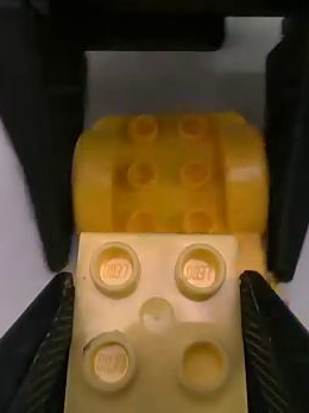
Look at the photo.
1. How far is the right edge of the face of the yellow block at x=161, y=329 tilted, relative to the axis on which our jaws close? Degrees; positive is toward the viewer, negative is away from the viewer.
-1
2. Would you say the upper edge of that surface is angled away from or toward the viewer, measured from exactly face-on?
Away.
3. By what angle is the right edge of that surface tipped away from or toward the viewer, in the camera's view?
Away by 2°.
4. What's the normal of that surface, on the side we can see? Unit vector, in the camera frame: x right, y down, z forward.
(0.02, -0.40, -0.92)
